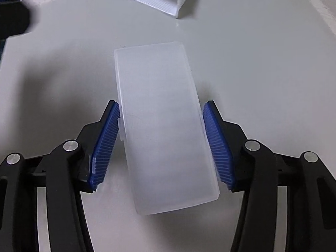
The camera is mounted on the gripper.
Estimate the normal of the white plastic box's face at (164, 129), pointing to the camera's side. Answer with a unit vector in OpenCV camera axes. [0.05, -0.22, -0.97]
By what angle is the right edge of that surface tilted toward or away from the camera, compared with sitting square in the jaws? 1° away from the camera.
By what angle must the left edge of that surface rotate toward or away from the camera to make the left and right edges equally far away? Turn it 2° away from the camera.
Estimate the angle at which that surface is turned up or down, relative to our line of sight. 11° up.
